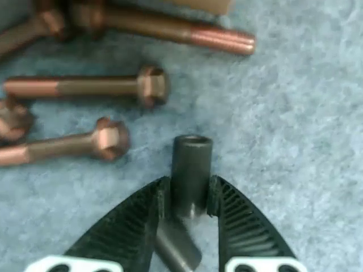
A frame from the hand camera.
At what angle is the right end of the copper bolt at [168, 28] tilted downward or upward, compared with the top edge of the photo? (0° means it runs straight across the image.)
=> 11 degrees down
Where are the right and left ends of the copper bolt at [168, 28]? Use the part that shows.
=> [255, 45] and [71, 10]
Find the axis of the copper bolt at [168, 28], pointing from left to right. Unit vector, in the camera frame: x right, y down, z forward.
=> [0.98, 0.17, 0.02]
